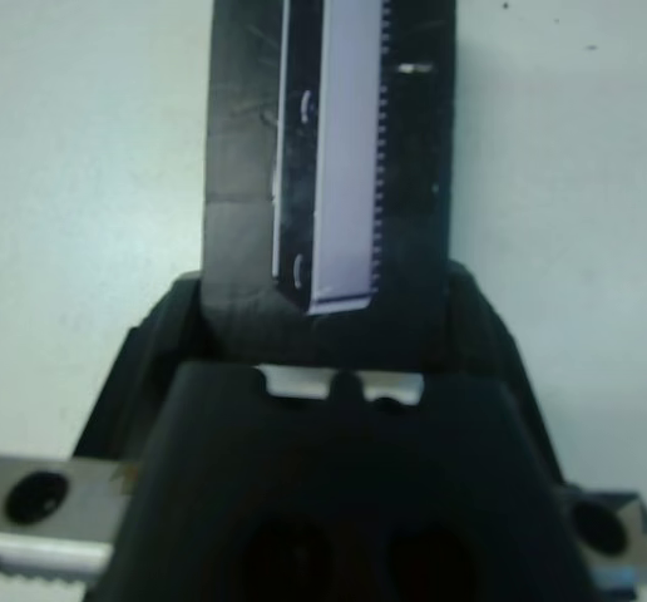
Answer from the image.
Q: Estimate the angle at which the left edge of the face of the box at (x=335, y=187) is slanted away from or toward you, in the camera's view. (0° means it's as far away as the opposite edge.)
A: Away from me by 3°.
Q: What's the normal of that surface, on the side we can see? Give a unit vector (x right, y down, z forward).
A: (-0.08, 0.00, -1.00)
